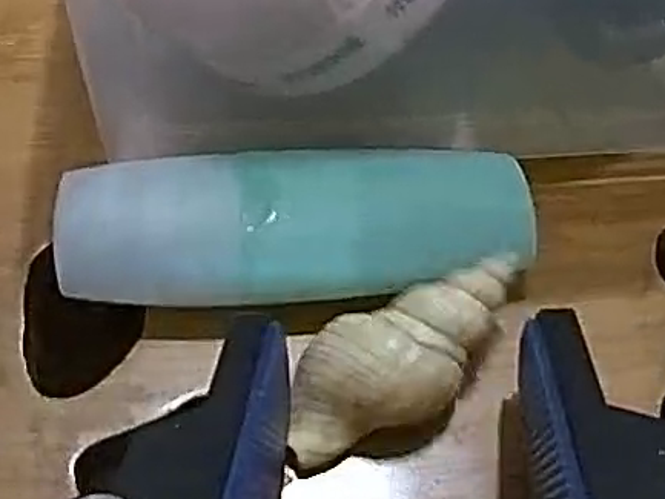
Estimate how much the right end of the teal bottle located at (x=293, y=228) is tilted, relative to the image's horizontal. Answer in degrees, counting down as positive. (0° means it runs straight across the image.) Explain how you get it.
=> Ends: right (x=535, y=203); left (x=51, y=247)
Result: -5
